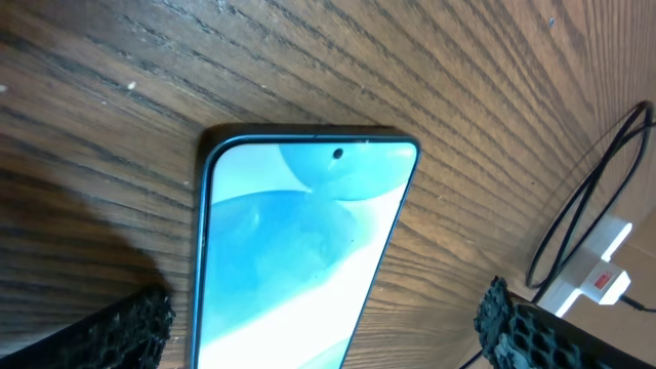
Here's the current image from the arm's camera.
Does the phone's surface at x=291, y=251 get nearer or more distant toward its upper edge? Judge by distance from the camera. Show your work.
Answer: Normal (right, down, forward): (0.53, 0.48, -0.70)
Result: nearer
